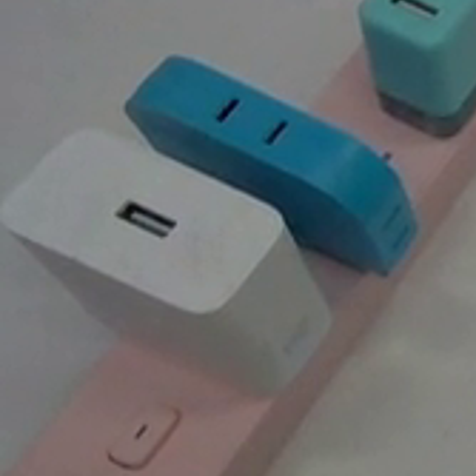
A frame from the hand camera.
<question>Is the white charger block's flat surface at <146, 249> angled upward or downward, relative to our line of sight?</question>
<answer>Upward.</answer>
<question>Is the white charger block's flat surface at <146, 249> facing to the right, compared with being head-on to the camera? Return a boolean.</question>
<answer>False</answer>
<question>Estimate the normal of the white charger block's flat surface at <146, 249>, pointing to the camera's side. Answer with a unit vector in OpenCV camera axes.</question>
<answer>(-0.23, -0.42, -0.88)</answer>
